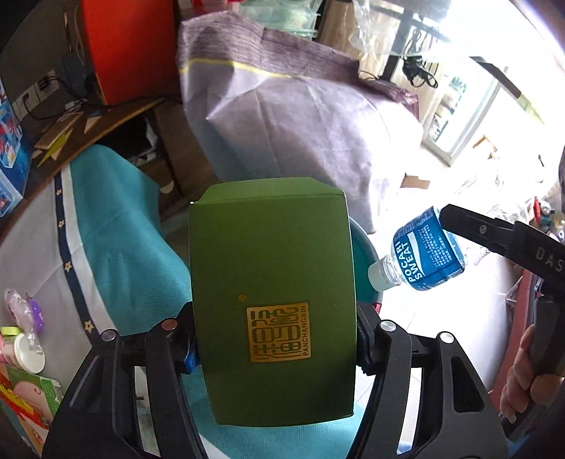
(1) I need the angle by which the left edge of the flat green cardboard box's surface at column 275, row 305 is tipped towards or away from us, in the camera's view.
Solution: Towards us by 2 deg
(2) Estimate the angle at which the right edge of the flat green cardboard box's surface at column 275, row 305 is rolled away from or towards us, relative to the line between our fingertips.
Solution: Away from us by 1 deg
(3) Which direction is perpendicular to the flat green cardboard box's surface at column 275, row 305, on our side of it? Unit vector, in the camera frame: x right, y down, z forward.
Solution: x=0.07, y=-0.15, z=-0.99
